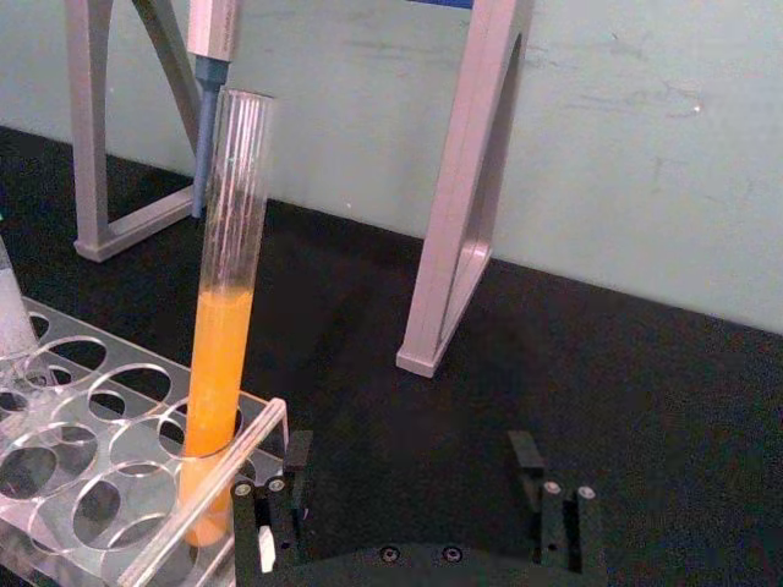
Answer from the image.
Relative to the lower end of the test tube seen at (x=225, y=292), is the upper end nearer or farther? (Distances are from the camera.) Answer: Nearer
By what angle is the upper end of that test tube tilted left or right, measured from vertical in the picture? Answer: 7 degrees right
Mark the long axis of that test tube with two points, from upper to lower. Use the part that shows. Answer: (x=251, y=92) and (x=200, y=499)
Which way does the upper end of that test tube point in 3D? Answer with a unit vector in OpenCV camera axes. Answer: (0.25, -0.88, -0.40)
